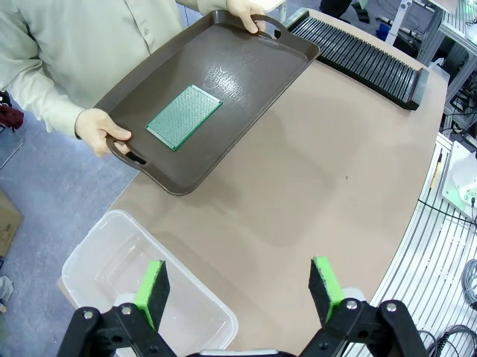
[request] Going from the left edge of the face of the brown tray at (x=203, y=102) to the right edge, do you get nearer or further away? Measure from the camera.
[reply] Nearer.
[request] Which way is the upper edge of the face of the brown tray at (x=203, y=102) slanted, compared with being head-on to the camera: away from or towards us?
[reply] Away.
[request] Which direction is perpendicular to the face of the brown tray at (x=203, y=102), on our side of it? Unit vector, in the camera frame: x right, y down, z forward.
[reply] x=-0.10, y=-0.37, z=-0.93
